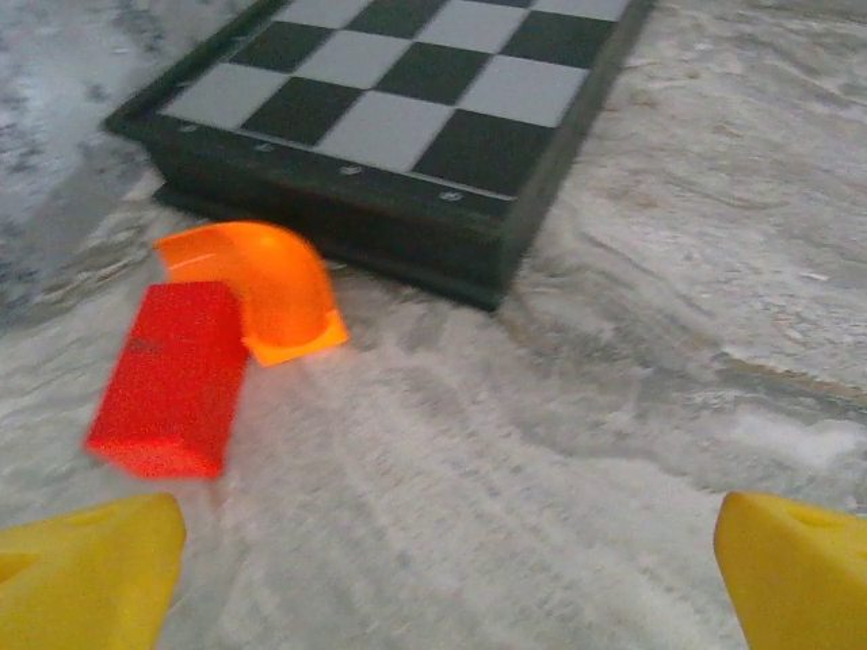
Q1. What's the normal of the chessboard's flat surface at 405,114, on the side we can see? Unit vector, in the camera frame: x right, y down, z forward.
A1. [-0.11, -0.56, -0.82]

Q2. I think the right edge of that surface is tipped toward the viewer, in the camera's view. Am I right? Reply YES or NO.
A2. YES

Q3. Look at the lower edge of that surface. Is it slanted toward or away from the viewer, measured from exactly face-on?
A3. Toward.

